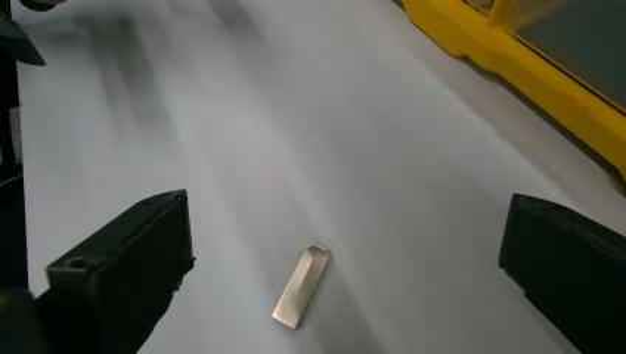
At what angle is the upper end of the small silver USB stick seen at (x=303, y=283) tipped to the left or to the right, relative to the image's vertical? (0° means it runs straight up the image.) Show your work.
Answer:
Ends: upper (x=321, y=245); lower (x=283, y=323)
Result: right by 27 deg
